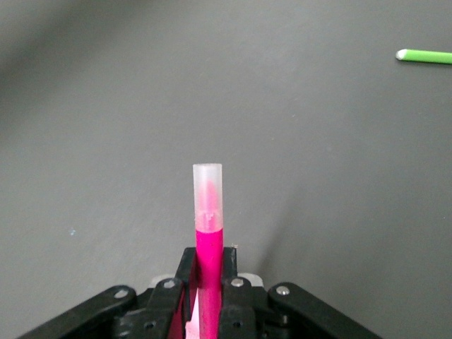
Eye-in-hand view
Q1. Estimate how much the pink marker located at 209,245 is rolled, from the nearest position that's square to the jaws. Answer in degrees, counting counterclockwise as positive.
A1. 0

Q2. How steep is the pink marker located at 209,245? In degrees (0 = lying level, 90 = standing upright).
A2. 19°

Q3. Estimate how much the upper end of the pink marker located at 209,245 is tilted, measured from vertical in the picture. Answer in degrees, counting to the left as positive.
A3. 1

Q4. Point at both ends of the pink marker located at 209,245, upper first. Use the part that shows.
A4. 207,164 and 211,338

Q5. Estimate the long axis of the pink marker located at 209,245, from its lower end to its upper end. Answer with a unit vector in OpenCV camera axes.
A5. x=-0.02, y=-1.00, z=-0.03

